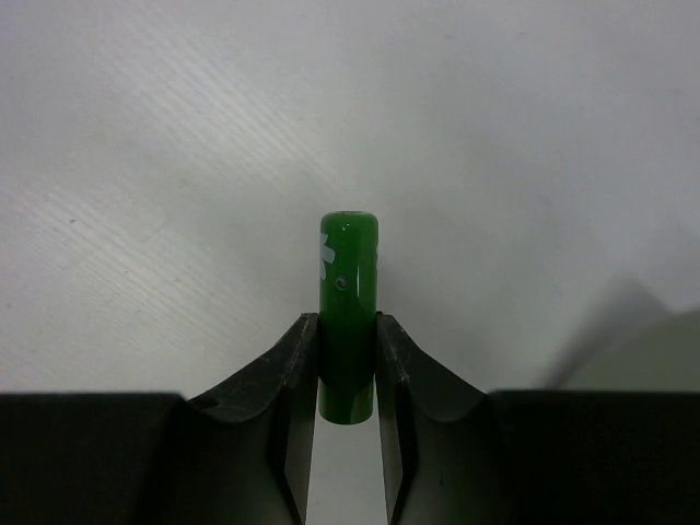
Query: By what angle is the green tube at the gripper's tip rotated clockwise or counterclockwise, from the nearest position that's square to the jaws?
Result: Clockwise by 4 deg
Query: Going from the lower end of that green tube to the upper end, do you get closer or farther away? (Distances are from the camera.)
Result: Closer
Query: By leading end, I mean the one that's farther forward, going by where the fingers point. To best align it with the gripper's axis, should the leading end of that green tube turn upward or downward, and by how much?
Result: Turn it downward by 49 deg
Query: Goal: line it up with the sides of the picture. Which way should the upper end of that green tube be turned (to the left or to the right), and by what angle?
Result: Turn it to the left by 2 deg
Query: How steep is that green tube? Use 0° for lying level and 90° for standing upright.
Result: 1 deg
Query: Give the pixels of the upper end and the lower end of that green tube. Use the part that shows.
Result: (352,212) and (343,424)
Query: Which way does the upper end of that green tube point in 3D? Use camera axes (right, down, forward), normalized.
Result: [0.04, -0.99, -0.14]
